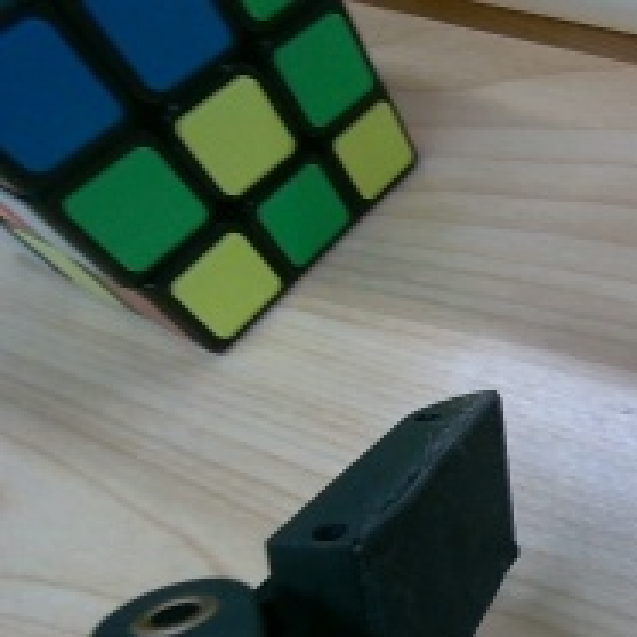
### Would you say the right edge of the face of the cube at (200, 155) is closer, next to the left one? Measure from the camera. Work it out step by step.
Normal (right, down, forward): (0.61, 0.36, -0.70)
Result: No

